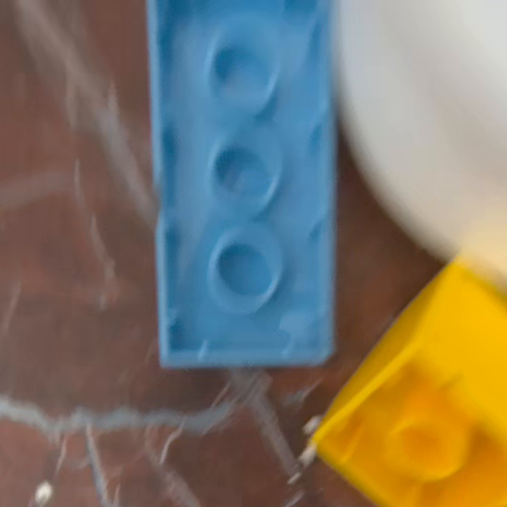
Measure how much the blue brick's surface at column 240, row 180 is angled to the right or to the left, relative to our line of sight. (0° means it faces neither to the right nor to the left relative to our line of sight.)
Left by 2 degrees
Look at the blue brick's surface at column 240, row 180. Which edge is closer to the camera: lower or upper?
Lower
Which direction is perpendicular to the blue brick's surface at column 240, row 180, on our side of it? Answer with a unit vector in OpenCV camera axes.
x=-0.02, y=-0.19, z=-0.98
